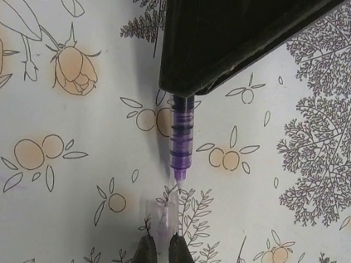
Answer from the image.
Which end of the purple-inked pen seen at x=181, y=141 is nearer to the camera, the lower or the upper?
the upper end
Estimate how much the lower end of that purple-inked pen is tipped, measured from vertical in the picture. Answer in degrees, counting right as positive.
-4
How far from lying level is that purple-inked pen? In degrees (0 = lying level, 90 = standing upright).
18 degrees
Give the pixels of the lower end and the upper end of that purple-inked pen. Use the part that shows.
x=178, y=185 and x=184, y=95
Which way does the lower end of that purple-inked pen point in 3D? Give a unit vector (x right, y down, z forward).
[-0.05, 0.96, 0.28]
